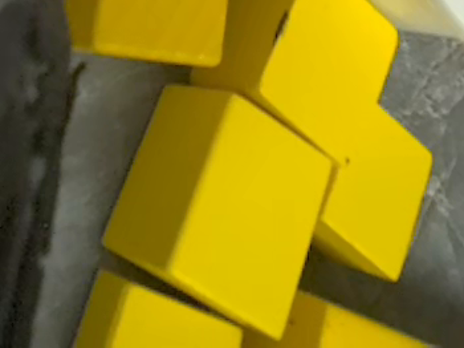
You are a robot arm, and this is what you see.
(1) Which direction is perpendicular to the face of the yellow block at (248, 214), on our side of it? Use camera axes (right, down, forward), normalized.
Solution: [0.52, 0.13, -0.84]
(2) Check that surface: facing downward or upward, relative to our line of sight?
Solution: Down
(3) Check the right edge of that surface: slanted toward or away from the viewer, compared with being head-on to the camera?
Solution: Away
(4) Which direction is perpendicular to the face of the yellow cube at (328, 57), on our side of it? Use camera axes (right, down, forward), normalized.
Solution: [0.53, 0.16, -0.83]
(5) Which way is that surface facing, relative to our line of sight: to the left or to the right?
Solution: Right
